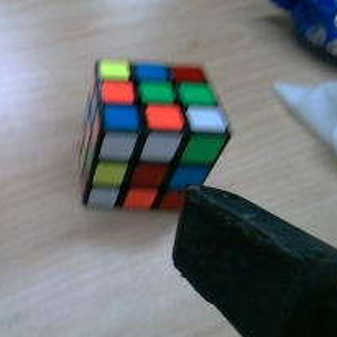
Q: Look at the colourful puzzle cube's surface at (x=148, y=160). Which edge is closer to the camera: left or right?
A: The left edge.
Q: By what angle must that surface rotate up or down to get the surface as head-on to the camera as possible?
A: Turn it 45 degrees up.
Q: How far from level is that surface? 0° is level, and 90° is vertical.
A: 88 degrees.
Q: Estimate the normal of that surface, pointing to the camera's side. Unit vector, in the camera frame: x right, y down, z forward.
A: [0.19, 0.71, -0.68]
